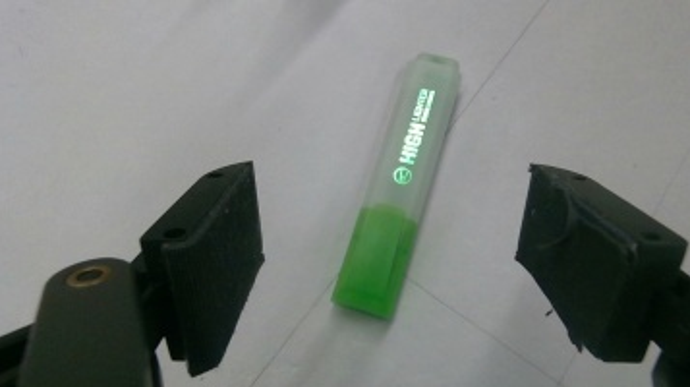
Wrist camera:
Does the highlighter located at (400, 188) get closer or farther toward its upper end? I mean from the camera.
farther
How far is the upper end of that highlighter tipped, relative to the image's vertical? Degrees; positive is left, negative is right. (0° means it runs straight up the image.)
-18
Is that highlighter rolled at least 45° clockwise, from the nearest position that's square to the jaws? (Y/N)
N
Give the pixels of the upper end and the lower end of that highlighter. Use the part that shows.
(444, 56) and (359, 311)
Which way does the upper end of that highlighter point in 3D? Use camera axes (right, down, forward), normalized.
x=0.33, y=-0.88, z=0.35
